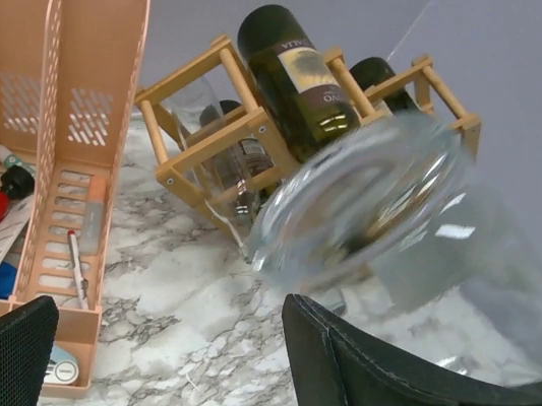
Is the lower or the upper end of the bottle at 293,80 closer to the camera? lower
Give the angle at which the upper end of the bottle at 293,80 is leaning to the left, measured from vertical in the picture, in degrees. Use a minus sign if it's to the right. 32
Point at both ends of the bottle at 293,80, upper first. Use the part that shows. 250,13 and 333,144
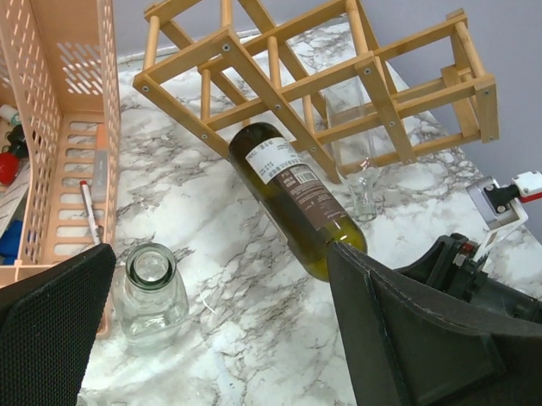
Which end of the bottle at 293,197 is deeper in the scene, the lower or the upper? upper
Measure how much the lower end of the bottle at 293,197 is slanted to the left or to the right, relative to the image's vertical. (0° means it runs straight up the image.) right by 35°
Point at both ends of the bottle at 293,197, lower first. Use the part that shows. 344,270 and 243,128
